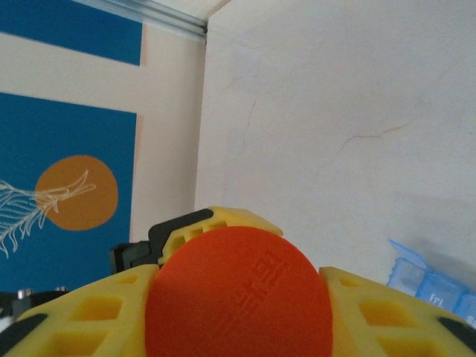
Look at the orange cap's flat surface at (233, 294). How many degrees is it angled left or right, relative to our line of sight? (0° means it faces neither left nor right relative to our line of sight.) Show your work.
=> Normal (right, down, forward): [0.01, -0.49, -0.87]
Result: 0°
